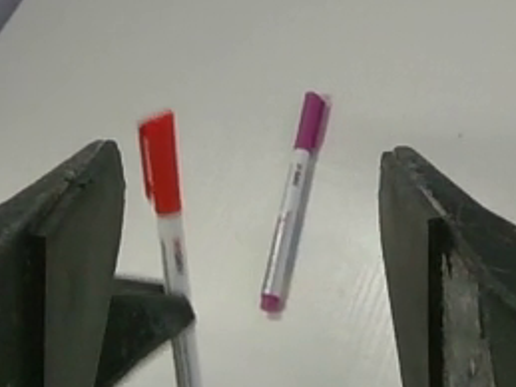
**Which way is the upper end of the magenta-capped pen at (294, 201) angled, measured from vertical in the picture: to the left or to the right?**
to the right

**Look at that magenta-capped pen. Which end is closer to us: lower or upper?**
the lower end

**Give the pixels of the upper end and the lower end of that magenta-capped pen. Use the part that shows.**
(317, 93) and (269, 314)

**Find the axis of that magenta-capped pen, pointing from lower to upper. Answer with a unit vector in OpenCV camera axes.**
[0.22, -0.90, 0.38]

